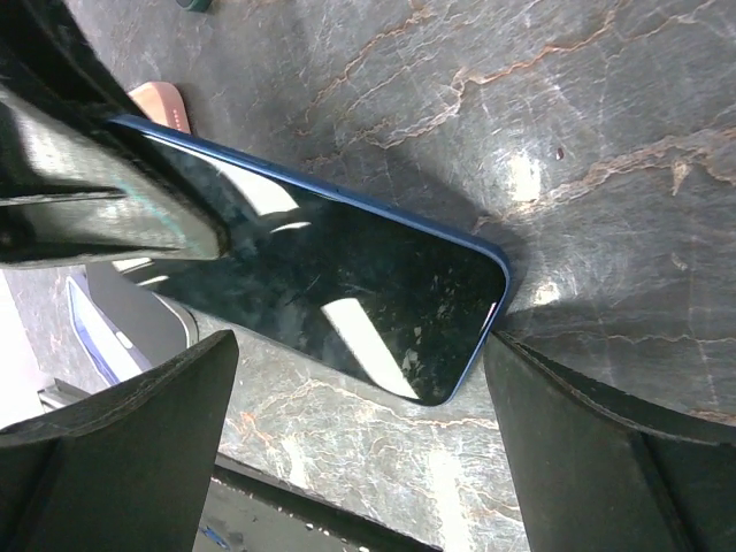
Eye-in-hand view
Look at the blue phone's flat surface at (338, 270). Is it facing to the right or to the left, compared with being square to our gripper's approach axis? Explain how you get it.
Normal (right, down, forward): (-0.31, 0.51, -0.80)
Fingers: (-0.01, -0.76, 0.65)
Result: left
